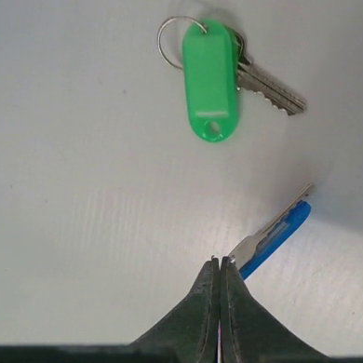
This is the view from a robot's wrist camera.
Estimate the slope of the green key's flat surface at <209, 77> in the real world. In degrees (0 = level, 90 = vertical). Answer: 5 degrees
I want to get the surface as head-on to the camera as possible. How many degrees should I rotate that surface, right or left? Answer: turn it 24 degrees right
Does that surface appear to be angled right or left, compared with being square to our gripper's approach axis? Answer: left
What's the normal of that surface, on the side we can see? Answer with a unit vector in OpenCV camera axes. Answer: x=-0.47, y=0.29, z=-0.84
